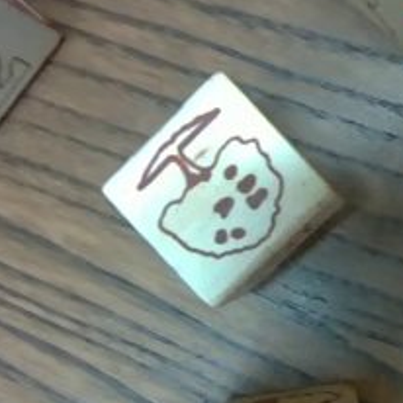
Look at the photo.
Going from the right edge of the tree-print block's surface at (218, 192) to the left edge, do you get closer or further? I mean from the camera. further
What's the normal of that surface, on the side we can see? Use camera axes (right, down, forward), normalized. [-0.27, -0.04, -0.96]
